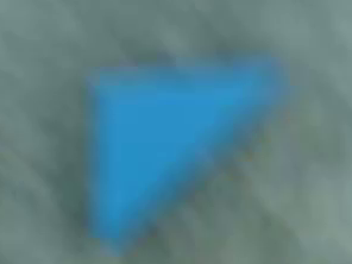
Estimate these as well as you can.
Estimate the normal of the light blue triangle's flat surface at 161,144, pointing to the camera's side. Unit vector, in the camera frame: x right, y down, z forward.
(0.23, 0.10, -0.97)
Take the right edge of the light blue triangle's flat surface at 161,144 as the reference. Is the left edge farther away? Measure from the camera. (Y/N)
N
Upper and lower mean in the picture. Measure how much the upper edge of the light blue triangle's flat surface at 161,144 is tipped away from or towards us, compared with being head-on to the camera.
towards us by 7 degrees
